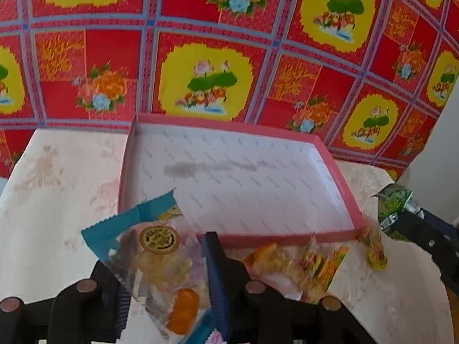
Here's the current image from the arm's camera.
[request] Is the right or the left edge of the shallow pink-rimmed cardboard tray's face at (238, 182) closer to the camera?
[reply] The left edge.
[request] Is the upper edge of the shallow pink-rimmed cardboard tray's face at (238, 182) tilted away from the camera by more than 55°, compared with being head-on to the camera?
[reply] No.
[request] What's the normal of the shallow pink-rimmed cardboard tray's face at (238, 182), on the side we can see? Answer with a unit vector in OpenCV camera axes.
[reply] [0.28, -0.69, -0.67]
